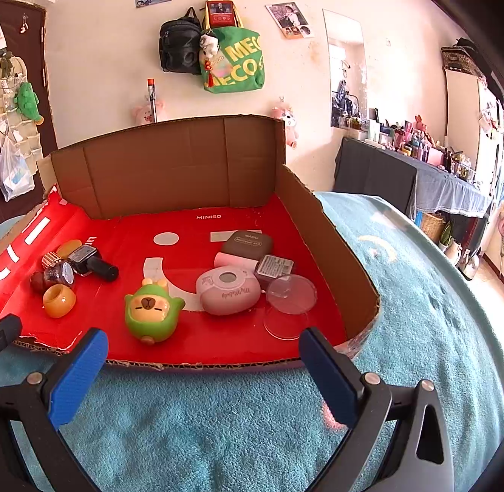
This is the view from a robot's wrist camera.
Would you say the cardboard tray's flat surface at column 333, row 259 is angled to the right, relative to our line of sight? no
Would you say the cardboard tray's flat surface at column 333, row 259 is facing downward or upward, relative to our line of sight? downward
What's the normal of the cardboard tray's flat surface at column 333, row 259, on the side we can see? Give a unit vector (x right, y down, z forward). (-0.99, 0.08, -0.10)
